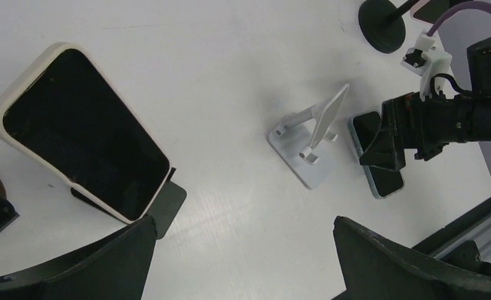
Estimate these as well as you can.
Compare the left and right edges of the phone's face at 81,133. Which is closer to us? The left edge.
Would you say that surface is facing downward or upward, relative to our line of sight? Downward.
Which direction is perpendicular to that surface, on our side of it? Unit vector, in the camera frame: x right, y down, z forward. (0.88, 0.22, -0.41)
